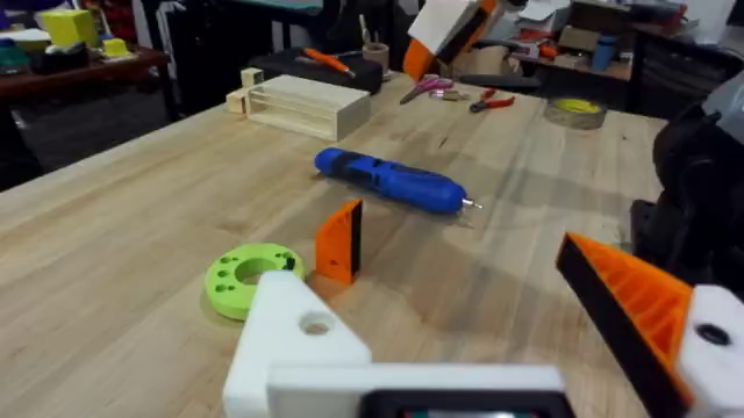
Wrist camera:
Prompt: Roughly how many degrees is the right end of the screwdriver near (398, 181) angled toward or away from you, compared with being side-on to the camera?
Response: 24 deg toward.

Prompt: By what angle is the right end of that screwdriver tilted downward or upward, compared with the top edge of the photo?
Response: 17 deg down.

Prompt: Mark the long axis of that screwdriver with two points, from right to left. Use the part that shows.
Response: (481, 207) and (316, 155)

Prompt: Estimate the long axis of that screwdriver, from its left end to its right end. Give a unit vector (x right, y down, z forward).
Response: x=0.85, y=0.30, z=-0.43

